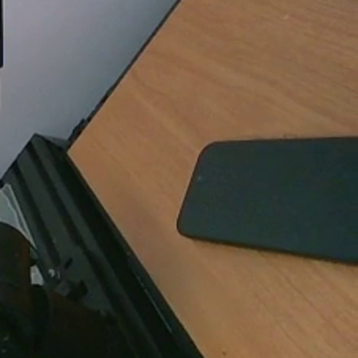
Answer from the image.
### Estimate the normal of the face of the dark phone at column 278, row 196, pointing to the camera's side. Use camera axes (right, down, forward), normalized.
(-0.68, -0.41, -0.61)

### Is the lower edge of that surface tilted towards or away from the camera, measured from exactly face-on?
towards the camera

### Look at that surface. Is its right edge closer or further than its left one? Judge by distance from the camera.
closer

